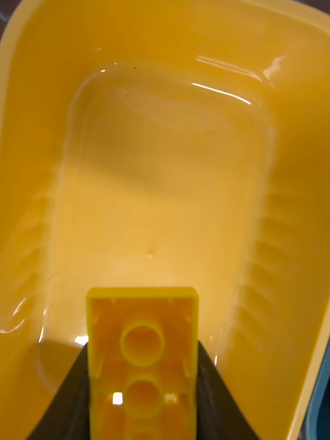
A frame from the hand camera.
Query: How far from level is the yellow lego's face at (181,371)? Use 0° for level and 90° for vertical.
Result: 13 degrees
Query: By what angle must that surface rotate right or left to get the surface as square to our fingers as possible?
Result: Turn it 1 degree right
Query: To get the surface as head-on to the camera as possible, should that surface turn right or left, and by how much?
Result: Turn it 8 degrees left
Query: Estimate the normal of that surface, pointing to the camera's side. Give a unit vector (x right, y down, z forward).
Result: [0.08, -0.02, -1.00]
